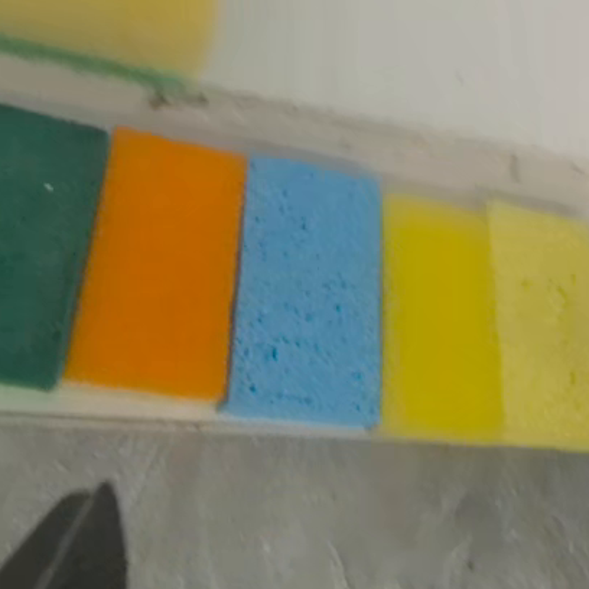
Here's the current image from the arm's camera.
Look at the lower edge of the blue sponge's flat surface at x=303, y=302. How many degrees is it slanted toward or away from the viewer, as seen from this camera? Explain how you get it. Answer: Normal (right, down, forward): [0.36, -0.30, -0.88]
Result: Toward by 19 degrees
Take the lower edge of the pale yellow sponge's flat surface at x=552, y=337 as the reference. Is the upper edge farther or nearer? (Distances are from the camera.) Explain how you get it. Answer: Normal (right, down, forward): [0.38, -0.30, -0.88]
Result: Farther
